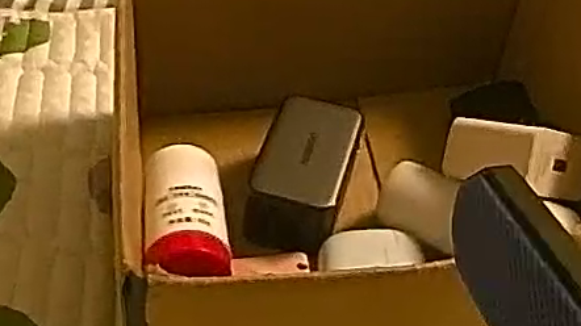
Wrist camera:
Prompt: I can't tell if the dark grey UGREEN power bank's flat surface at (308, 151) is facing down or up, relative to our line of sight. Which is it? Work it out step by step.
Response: Normal (right, down, forward): x=0.12, y=-0.62, z=-0.78
Result: up

